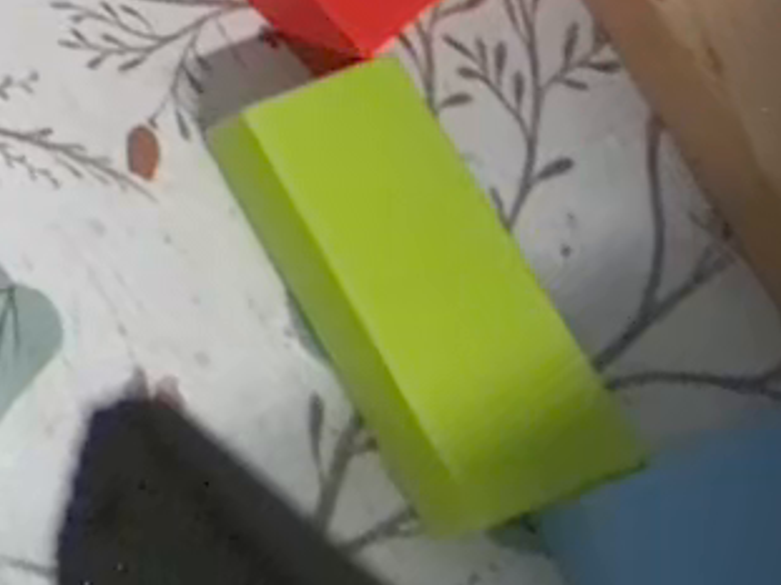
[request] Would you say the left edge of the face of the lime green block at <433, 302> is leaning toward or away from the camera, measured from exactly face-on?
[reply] toward the camera
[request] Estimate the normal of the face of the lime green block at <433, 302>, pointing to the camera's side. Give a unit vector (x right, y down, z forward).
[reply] x=0.47, y=-0.21, z=-0.86
